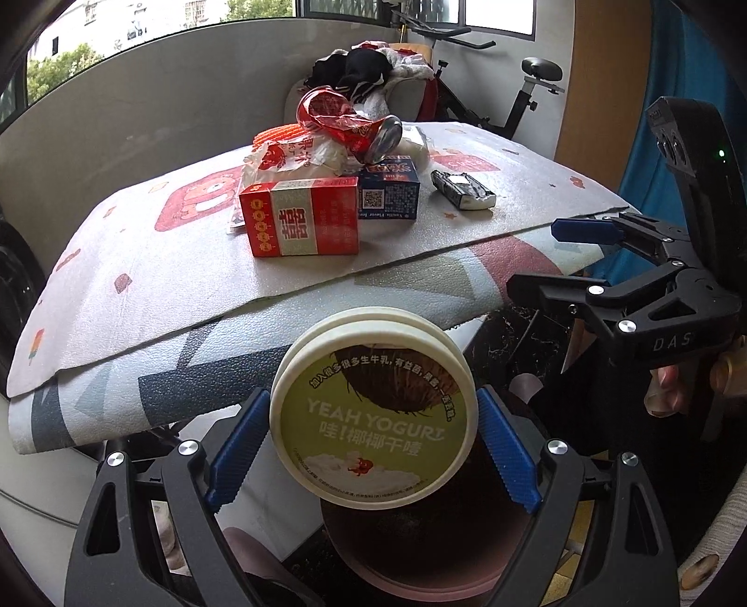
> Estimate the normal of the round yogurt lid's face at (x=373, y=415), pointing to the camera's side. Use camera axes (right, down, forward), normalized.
[0.04, 0.08, -1.00]
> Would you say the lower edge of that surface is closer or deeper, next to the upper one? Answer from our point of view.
Deeper.
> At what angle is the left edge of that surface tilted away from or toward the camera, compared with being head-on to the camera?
Toward by 3°.
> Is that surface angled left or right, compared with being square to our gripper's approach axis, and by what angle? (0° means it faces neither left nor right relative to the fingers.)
Right by 1°.
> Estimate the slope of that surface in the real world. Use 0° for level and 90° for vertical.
48°.
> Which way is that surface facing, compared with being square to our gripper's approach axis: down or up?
Up.
